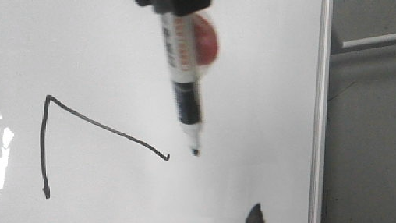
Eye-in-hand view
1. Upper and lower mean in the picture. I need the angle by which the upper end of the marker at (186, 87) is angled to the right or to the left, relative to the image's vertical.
7° to the left.
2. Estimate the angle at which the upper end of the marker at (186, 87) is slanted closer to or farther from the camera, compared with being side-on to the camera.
33° closer to the camera.
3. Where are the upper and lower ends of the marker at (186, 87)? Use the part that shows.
(176, 11) and (194, 155)
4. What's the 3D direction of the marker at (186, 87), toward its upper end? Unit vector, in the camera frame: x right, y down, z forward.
x=-0.08, y=-0.81, z=-0.59
